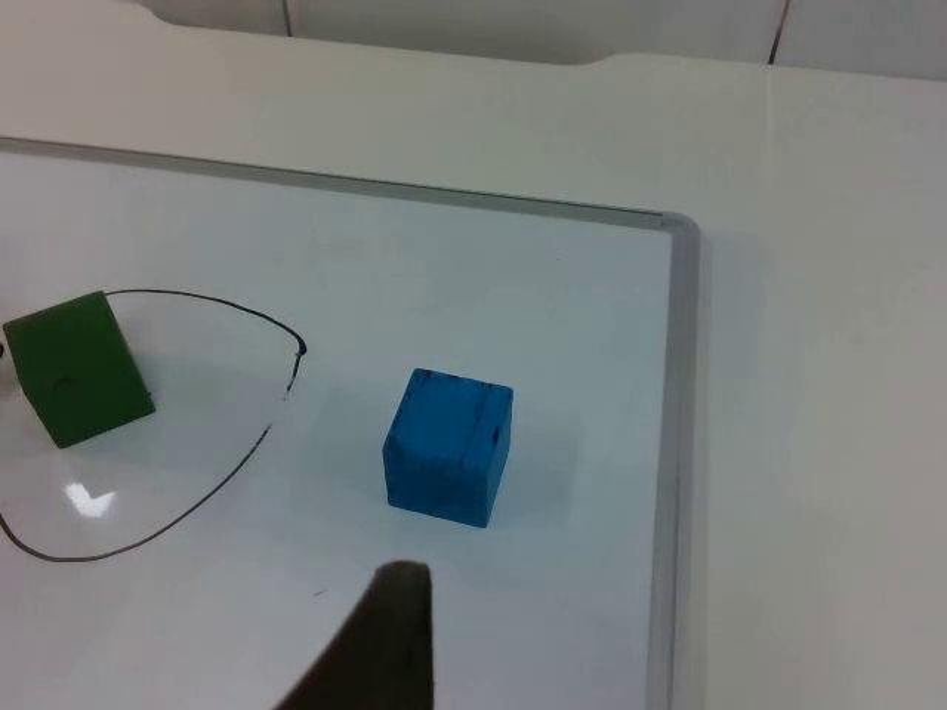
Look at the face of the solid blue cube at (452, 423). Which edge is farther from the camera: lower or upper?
Upper.
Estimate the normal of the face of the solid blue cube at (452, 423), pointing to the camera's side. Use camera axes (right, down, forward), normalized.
(0.00, -0.68, -0.73)
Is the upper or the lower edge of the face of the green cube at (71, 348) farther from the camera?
Upper.
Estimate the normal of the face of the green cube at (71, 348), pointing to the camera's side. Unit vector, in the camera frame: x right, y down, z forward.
(-0.01, -0.65, -0.76)
